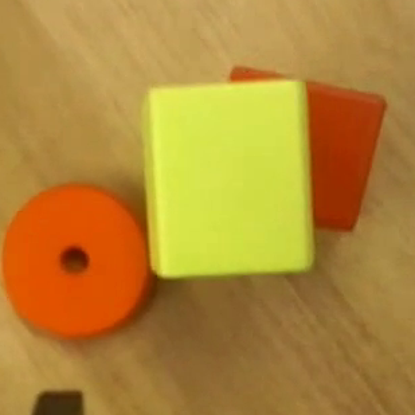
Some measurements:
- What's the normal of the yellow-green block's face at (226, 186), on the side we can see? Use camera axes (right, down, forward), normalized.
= [-0.05, 0.02, -1.00]
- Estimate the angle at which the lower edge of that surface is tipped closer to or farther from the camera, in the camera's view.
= 0 degrees
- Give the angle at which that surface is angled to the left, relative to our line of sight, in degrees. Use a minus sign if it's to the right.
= 2
